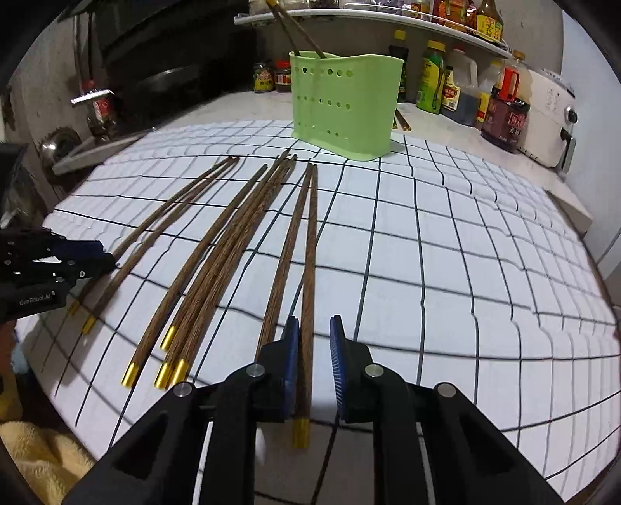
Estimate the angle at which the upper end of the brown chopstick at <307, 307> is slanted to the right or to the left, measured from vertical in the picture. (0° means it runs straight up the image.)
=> To the right by 3°.
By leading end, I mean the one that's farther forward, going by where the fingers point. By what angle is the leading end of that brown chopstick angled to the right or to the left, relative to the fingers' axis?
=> To the right by 2°.
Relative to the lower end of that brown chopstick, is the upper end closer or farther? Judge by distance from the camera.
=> Farther.
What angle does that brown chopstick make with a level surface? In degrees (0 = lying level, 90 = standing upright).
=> 1°.
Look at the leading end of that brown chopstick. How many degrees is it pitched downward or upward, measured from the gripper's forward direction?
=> Upward by 36°.
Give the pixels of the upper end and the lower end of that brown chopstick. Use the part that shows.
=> <315, 164> and <301, 448>
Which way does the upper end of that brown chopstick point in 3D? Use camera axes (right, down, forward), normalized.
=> [0.04, -0.74, 0.67]
